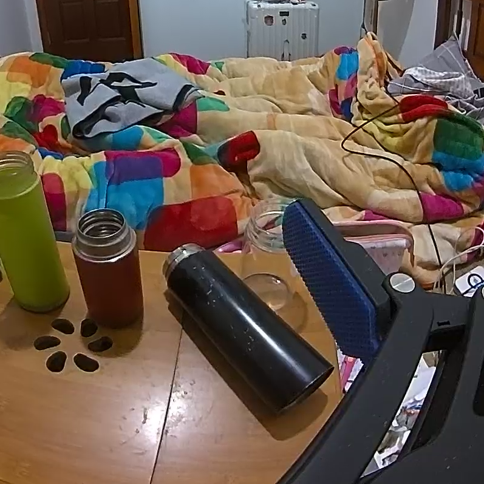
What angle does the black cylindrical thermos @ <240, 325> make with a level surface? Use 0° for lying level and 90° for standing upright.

0 degrees

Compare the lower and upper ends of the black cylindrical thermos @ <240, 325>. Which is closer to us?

lower

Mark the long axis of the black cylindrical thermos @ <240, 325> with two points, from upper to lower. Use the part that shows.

<172, 251> and <309, 394>

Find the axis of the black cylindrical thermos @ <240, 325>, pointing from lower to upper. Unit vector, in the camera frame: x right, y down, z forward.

[-0.64, -0.56, 0.53]

